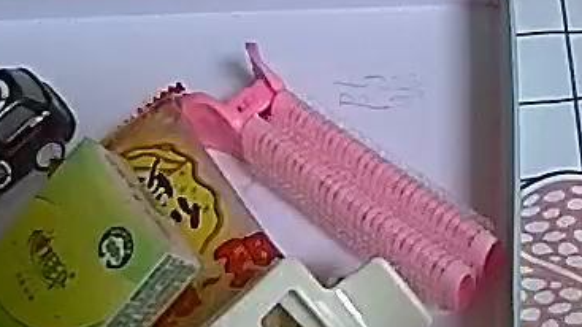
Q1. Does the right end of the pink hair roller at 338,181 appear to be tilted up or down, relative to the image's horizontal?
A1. down

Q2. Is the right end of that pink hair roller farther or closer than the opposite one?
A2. closer

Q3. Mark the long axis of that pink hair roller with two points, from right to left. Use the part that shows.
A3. 482,280 and 196,79

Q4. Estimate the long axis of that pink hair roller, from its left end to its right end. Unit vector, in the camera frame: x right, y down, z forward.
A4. x=0.74, y=0.53, z=-0.42

